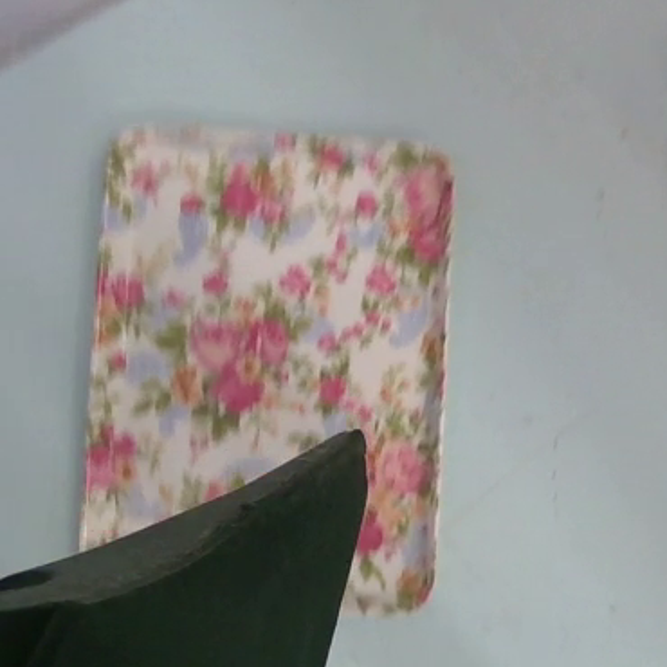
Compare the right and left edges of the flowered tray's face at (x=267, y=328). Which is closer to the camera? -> the right edge
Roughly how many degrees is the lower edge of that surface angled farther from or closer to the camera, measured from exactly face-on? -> 5 degrees closer to the camera
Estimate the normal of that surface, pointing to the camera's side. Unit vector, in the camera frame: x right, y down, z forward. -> [-0.25, -0.07, -0.97]
